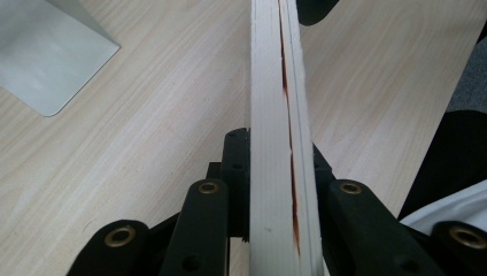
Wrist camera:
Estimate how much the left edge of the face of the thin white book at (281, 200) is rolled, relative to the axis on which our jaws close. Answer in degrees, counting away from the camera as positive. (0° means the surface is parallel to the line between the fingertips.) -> -3
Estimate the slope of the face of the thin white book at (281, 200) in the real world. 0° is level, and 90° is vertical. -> 11 degrees
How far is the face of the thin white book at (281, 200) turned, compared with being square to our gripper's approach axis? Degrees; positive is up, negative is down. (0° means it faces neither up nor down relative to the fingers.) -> 46
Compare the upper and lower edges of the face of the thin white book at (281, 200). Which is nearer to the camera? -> Lower
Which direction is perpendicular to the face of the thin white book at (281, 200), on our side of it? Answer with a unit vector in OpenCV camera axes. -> x=0.05, y=-0.47, z=-0.88
